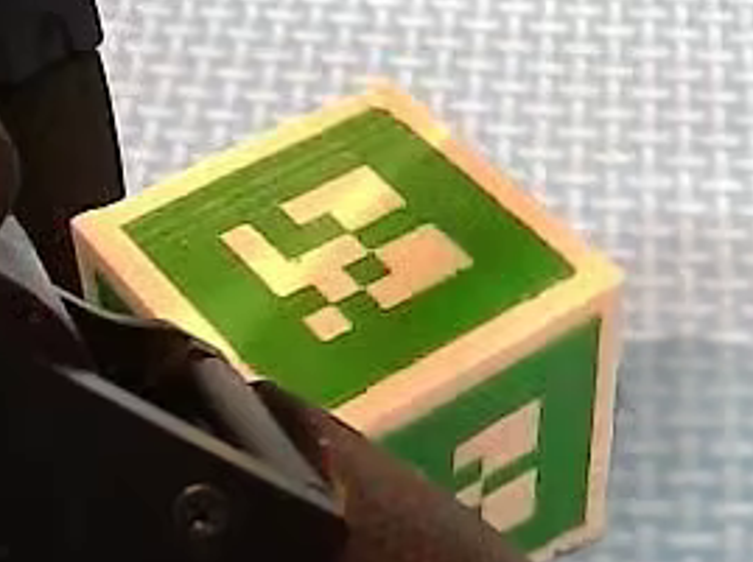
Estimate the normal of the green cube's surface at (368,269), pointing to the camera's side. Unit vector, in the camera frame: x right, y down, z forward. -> [0.00, -0.76, -0.64]
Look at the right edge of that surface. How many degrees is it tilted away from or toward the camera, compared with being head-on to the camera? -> 0 deg.
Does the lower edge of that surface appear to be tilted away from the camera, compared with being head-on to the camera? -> No.
